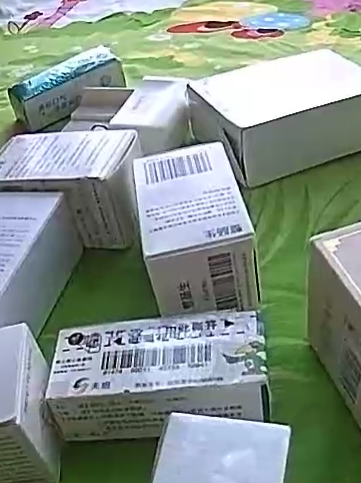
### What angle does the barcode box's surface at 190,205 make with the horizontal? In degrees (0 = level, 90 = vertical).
1°

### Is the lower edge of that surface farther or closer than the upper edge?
closer

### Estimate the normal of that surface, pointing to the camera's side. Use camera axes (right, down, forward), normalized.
x=-0.17, y=-0.75, z=-0.64

